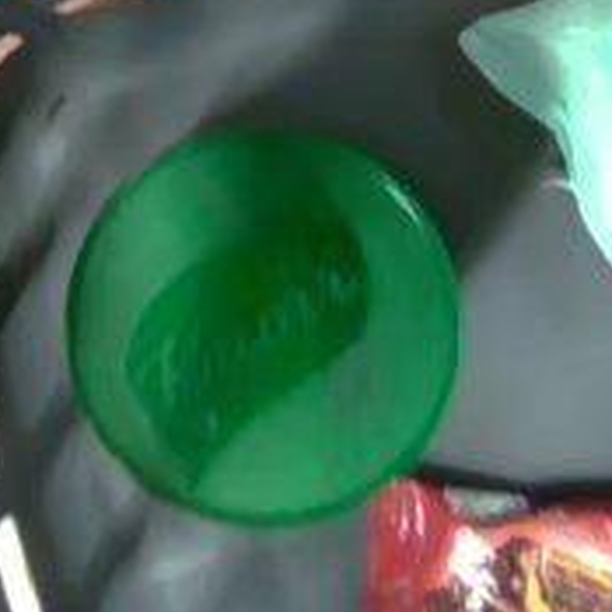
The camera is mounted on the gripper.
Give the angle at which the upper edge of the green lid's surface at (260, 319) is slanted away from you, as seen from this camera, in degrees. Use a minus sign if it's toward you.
-2
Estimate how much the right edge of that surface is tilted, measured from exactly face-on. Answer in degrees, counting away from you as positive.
-2
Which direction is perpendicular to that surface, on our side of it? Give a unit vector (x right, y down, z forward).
(0.00, 0.03, -1.00)
